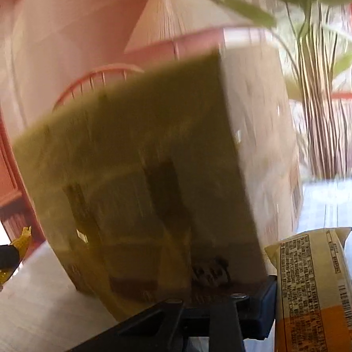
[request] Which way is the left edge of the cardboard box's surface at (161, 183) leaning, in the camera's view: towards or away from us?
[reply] Away from us.
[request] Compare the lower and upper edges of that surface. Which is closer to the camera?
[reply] The upper edge.
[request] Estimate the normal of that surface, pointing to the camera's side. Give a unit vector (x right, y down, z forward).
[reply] [-0.45, 0.39, -0.80]
